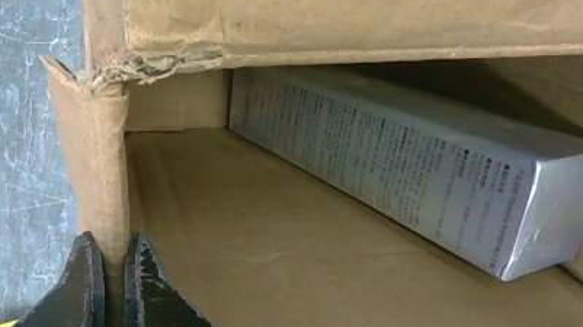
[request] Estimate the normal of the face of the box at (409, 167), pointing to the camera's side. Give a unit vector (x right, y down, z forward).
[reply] x=-0.76, y=0.13, z=-0.64
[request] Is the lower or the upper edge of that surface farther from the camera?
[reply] Lower
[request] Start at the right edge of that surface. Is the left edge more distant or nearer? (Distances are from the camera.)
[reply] More distant
